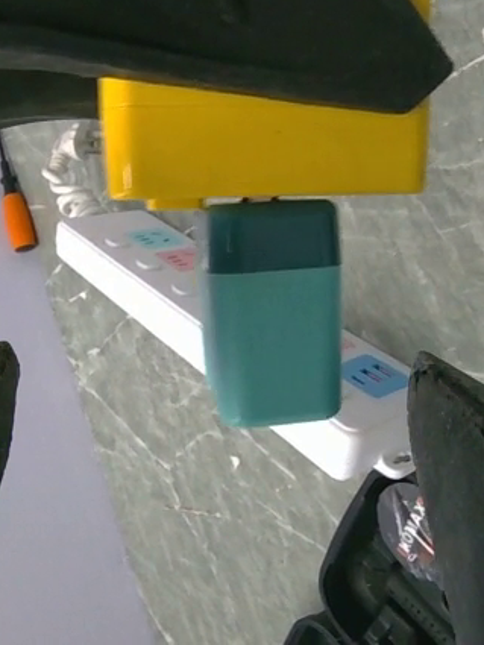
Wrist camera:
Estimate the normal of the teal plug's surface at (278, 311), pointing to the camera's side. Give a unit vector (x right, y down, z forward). [0.09, 0.20, -0.98]
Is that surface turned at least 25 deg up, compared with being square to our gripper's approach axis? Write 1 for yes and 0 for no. 1
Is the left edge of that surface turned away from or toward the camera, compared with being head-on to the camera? toward
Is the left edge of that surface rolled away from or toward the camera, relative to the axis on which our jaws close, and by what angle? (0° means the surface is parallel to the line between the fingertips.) 5 deg toward
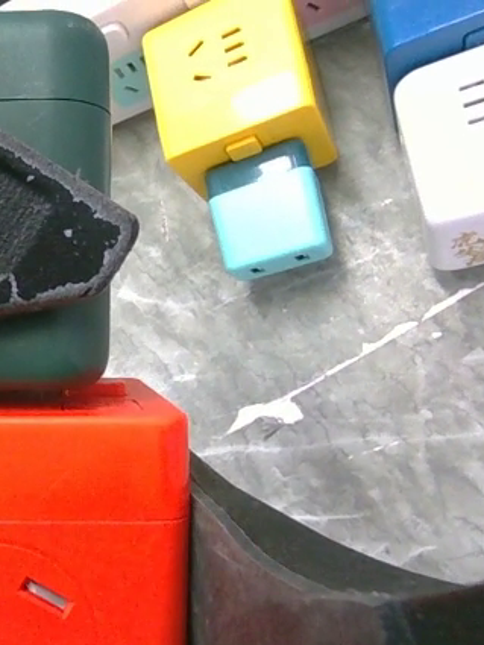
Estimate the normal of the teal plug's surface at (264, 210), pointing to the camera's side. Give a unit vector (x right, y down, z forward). [-0.23, -0.08, -0.97]
